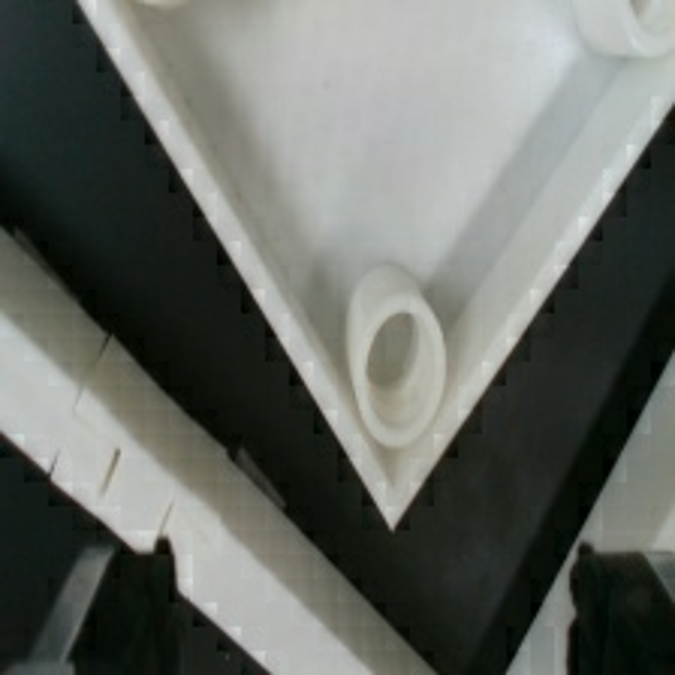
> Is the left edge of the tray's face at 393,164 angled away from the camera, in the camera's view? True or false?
False.
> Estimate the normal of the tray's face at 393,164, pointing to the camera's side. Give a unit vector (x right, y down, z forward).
x=0.14, y=0.31, z=-0.94
